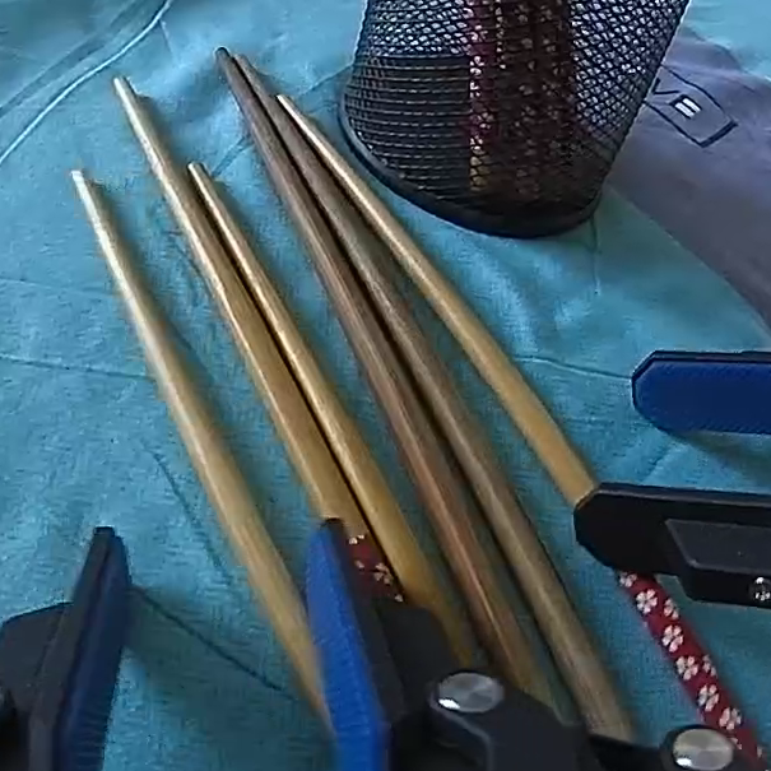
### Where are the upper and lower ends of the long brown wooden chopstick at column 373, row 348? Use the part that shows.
column 218, row 51 and column 510, row 651

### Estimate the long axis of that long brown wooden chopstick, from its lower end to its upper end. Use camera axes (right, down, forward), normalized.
x=-0.38, y=-0.79, z=0.47

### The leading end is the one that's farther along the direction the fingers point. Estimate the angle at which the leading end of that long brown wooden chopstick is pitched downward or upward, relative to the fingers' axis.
upward by 37°

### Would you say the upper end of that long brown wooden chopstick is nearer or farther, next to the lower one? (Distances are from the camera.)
farther

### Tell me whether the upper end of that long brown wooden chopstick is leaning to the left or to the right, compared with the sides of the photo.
to the left

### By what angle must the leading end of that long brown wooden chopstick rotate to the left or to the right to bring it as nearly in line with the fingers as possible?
turn it to the right by 19°

